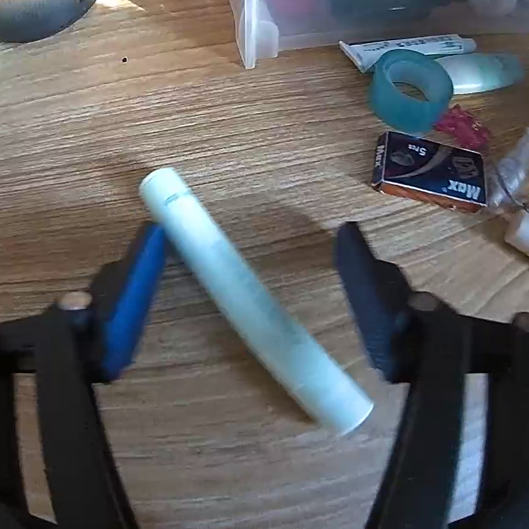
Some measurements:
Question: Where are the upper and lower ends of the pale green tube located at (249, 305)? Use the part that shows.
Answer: (150, 173) and (358, 425)

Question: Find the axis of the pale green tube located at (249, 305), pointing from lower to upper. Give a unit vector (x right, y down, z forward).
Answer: [-0.63, -0.75, 0.20]

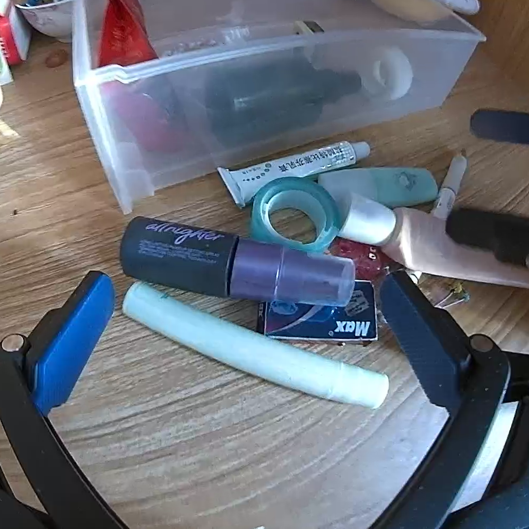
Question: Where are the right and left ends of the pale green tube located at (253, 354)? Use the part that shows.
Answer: (387, 394) and (126, 294)

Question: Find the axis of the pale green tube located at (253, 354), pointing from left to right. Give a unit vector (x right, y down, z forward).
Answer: [0.93, 0.37, -0.03]

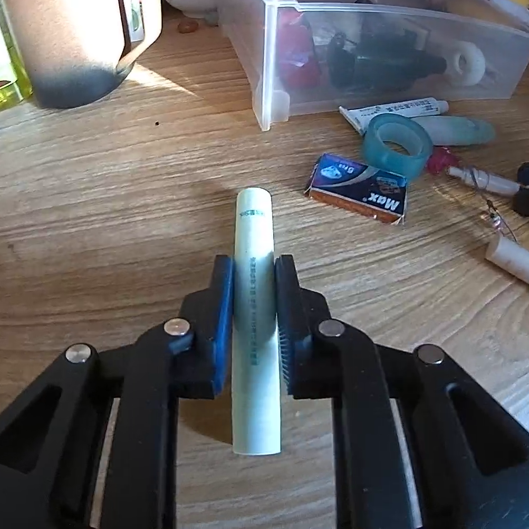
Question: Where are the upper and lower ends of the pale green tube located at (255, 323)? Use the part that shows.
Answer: (252, 188) and (257, 454)

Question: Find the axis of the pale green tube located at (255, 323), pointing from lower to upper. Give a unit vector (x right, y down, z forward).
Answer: [-0.03, -0.92, 0.40]

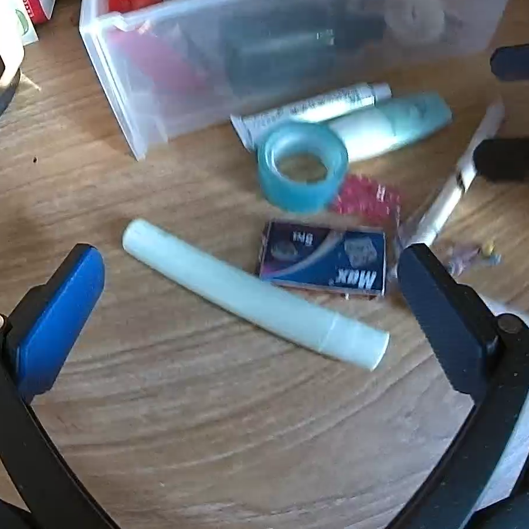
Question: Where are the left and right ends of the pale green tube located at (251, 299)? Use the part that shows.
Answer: (125, 229) and (383, 355)

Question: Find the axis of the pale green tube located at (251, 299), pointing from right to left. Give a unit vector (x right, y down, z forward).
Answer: [-0.89, -0.42, 0.17]

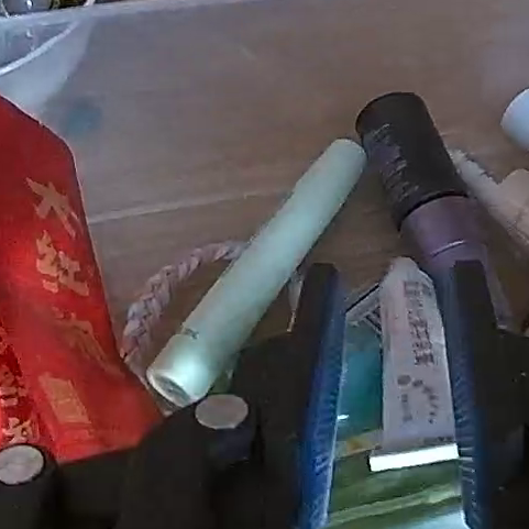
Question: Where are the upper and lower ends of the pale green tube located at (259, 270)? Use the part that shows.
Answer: (356, 141) and (164, 399)

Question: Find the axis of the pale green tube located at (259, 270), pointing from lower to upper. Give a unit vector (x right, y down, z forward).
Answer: [0.49, -0.66, 0.56]

